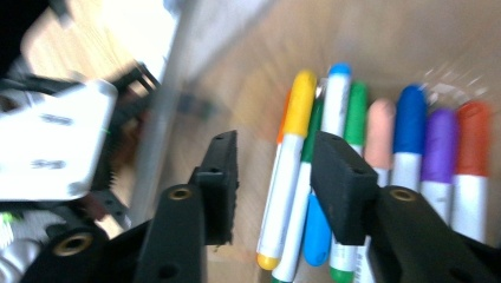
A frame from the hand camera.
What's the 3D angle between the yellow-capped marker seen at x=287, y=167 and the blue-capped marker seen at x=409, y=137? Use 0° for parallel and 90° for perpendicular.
11 degrees
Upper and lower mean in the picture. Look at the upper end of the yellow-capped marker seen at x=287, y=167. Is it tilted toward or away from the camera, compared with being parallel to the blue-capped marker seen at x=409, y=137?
Toward
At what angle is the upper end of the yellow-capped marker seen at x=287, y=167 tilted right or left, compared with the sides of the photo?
Right by 12 degrees
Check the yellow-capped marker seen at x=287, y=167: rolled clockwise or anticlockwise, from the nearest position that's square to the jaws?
Clockwise
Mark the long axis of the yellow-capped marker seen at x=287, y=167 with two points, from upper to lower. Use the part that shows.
x=307, y=70 and x=265, y=269
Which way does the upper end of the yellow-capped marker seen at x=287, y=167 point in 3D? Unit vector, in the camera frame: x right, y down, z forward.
[0.19, -0.98, -0.06]
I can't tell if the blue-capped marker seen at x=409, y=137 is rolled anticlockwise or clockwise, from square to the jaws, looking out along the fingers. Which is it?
Clockwise
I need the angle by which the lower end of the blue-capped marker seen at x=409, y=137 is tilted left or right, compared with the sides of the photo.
Left by 5 degrees
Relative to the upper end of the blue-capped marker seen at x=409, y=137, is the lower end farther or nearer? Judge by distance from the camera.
Nearer
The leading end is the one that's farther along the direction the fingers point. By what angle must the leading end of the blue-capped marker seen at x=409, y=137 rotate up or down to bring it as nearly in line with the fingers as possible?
Turn it down by 65 degrees
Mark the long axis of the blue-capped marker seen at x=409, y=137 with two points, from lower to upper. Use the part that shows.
x=405, y=189 and x=413, y=85
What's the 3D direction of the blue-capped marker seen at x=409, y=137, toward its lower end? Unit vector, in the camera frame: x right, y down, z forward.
[-0.16, 0.98, -0.13]
